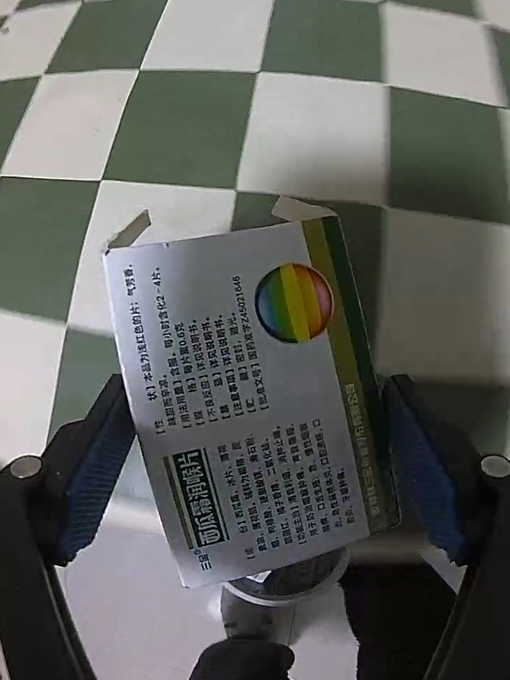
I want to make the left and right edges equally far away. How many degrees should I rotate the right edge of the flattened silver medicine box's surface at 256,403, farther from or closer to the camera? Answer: Turn it closer to the camera by 7 deg.
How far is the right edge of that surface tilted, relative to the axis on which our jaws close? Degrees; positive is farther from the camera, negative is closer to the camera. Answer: 7
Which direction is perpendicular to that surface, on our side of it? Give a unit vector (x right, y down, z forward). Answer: (0.12, -0.05, -0.99)
